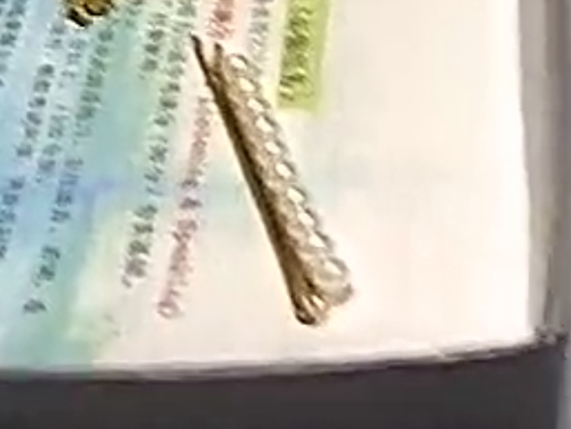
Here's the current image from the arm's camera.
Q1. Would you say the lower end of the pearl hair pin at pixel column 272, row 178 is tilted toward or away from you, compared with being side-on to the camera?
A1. Toward.

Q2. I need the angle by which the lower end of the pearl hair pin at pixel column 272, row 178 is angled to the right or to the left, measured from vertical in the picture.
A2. Right by 24 degrees.

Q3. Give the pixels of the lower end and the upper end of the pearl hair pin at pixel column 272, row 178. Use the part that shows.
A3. column 335, row 320 and column 211, row 35

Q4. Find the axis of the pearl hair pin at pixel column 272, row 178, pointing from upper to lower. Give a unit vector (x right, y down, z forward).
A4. (0.32, 0.74, -0.59)

